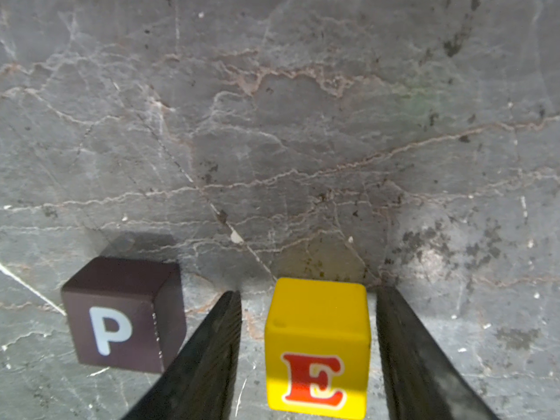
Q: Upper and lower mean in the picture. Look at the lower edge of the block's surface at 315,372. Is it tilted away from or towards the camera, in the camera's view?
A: Away from the camera
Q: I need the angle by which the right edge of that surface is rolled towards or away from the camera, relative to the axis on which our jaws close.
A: 5 degrees towards the camera
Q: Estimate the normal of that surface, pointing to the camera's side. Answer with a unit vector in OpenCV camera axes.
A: (-0.18, 0.45, -0.88)
